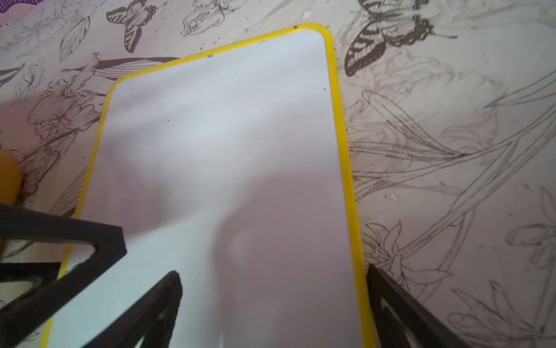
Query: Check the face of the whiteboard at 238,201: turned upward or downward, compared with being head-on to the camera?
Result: up
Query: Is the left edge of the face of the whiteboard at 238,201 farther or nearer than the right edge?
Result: farther
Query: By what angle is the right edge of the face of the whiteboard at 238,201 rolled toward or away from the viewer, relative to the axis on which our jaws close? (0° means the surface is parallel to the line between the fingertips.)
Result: 15 degrees toward
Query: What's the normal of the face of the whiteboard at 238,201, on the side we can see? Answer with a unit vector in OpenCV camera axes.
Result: [-0.23, -0.28, -0.93]
